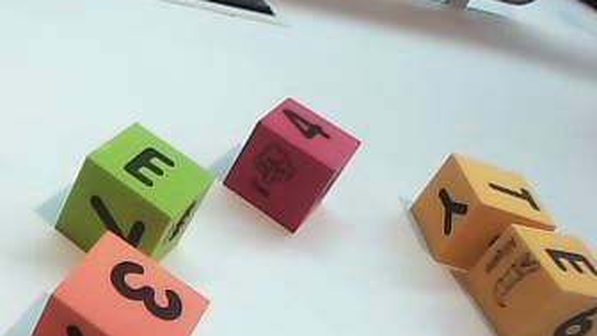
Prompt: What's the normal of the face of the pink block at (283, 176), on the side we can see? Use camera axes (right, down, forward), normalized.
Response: (-0.32, 0.36, -0.88)

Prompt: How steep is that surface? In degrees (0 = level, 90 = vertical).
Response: 90°

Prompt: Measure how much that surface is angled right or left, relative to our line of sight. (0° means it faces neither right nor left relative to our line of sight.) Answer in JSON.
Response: {"direction": "left", "degrees": 21}

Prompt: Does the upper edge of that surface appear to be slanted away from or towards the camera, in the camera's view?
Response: Towards

